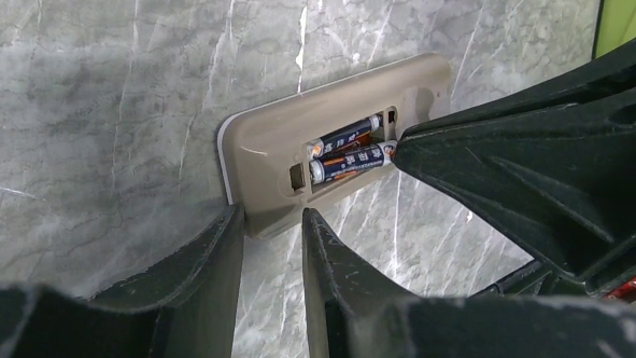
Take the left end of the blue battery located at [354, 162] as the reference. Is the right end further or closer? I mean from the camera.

Further

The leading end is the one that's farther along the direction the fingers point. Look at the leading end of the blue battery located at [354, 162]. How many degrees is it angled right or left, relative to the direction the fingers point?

60° right

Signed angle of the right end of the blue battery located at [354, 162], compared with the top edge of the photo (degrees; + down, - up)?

-16

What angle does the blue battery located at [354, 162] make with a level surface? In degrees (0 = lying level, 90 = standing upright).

8°

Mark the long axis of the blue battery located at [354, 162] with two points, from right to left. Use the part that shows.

[399, 149] and [310, 175]

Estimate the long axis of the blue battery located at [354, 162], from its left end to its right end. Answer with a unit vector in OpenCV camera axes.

[0.82, -0.24, 0.52]

